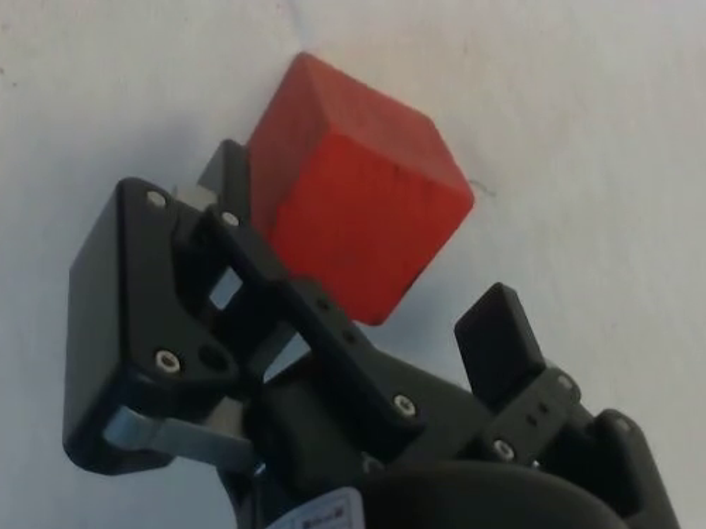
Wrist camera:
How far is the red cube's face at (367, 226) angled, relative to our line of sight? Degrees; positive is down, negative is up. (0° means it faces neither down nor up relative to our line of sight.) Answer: 32
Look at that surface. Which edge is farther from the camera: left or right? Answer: Right.
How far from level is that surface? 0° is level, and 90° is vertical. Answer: 1°.
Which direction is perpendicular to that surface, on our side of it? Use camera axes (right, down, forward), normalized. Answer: [0.20, 0.56, -0.81]
